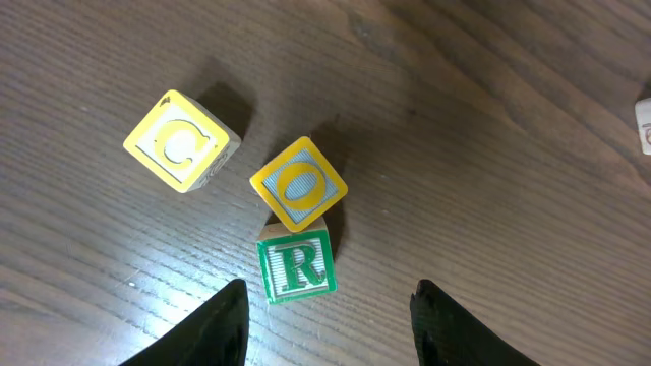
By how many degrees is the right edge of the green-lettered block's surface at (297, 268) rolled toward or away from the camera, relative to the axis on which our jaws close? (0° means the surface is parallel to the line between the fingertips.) Away by 8°
